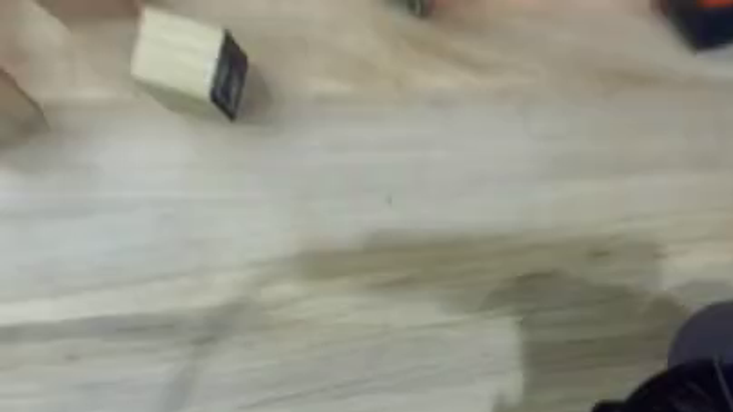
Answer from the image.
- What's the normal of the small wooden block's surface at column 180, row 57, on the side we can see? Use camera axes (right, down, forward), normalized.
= (-0.18, -0.15, -0.97)
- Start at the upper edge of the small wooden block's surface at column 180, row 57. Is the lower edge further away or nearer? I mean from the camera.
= nearer
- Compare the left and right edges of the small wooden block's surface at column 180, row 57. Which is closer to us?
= the right edge
